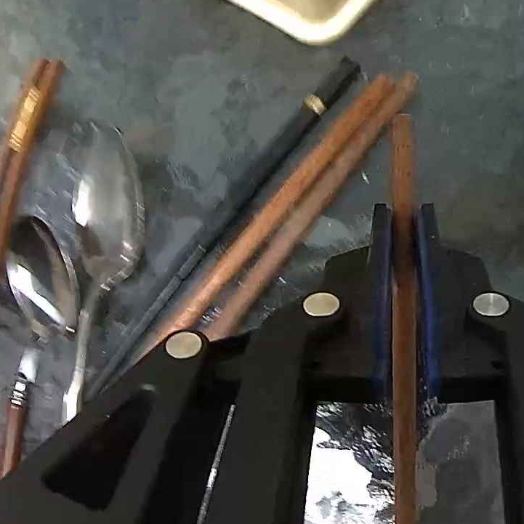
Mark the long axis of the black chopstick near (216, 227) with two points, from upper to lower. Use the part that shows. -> (354, 60) and (91, 396)
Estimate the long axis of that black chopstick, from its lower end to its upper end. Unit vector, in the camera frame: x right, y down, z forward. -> x=0.61, y=-0.78, z=-0.14
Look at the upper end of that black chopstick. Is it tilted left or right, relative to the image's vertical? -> right
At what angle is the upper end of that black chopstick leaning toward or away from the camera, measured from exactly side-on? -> toward by 10 degrees
